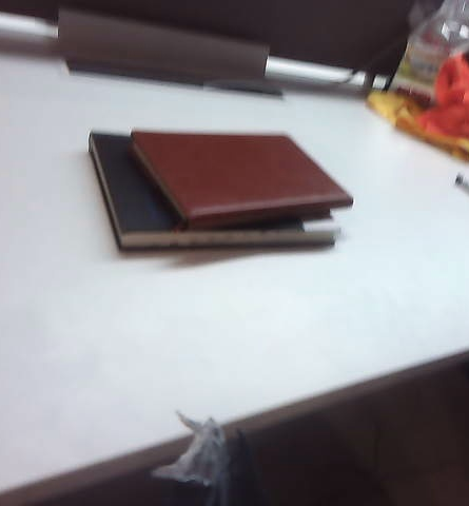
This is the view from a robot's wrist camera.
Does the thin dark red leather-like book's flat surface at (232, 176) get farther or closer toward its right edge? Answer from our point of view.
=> Farther
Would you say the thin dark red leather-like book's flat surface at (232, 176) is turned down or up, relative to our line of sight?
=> Up
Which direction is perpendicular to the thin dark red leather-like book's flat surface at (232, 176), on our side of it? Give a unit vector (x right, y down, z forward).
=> (0.27, -0.74, -0.62)
